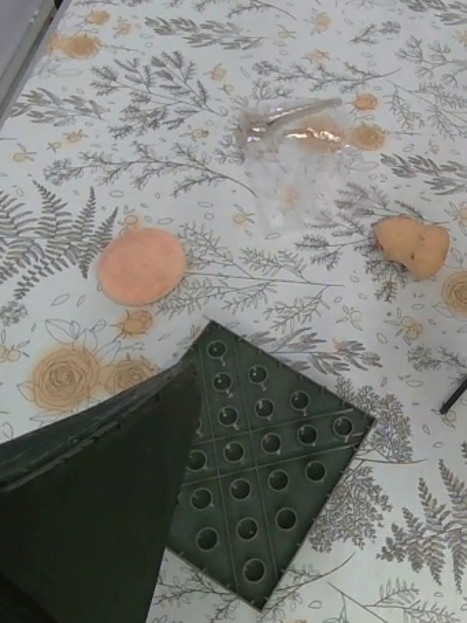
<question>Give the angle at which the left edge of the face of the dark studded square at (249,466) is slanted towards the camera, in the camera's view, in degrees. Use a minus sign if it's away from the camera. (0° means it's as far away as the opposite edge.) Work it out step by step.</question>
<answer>Normal (right, down, forward): x=-0.09, y=-0.43, z=-0.90
Result: -4</answer>
